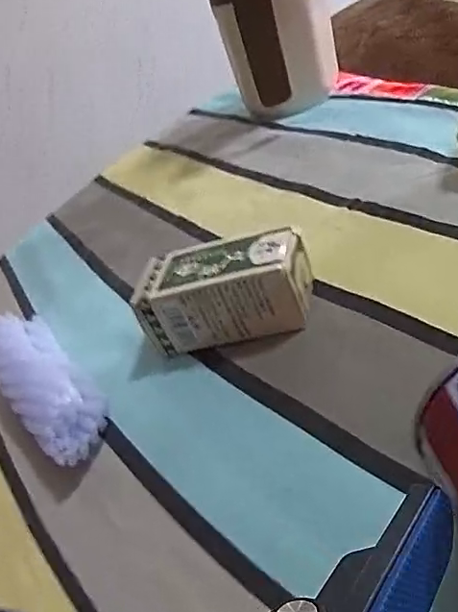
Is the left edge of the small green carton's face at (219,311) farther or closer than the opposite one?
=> Farther
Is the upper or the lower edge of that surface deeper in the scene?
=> Lower
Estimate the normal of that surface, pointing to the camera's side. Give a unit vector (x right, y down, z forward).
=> [-0.23, 0.63, -0.74]
